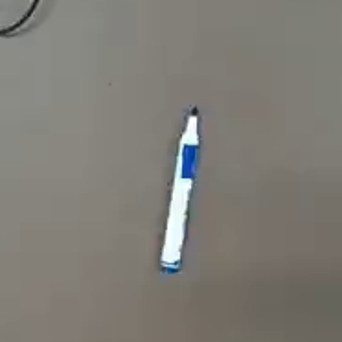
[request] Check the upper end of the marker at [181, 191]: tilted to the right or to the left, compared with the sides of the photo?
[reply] to the right
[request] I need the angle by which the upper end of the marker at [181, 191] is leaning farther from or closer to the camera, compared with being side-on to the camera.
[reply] closer to the camera by 4 degrees
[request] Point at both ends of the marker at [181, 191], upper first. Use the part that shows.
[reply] [195, 109] and [168, 273]
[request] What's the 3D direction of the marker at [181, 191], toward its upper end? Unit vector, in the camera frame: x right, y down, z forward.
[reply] (0.16, -0.99, -0.04)
